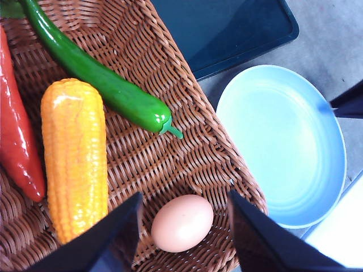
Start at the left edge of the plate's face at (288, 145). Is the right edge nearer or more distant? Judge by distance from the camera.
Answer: more distant
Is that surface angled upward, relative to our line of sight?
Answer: yes
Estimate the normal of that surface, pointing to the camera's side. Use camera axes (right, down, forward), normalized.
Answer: (0.34, -0.23, -0.91)
